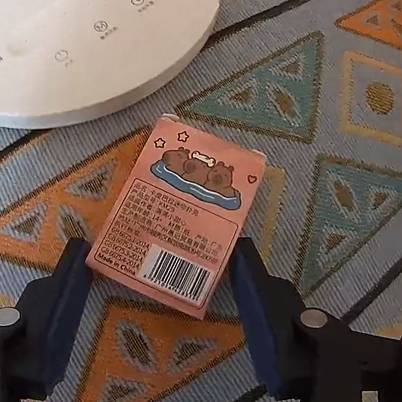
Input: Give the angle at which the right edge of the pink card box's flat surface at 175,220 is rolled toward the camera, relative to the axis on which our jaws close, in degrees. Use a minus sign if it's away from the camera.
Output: 0
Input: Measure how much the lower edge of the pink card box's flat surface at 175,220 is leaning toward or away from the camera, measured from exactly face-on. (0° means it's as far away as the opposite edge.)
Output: 7° toward the camera.
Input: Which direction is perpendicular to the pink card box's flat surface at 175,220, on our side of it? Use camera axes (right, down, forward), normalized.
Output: (0.13, -0.17, -0.98)
